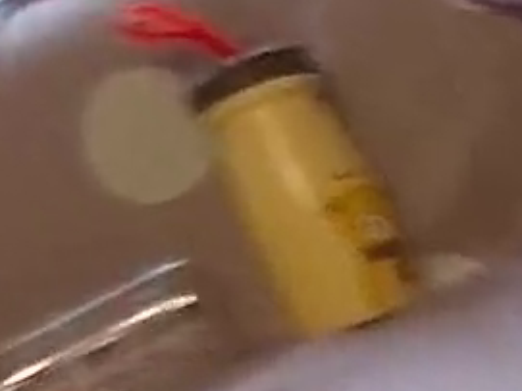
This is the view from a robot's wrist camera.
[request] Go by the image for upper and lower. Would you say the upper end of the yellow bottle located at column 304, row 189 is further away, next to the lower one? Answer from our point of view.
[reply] Yes
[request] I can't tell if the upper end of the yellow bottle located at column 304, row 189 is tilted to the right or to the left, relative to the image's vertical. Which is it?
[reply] To the left
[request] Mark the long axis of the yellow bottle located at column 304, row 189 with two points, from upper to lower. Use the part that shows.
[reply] column 238, row 56 and column 367, row 324
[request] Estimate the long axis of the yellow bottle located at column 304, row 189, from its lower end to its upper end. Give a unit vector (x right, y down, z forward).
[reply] [-0.39, -0.89, 0.24]
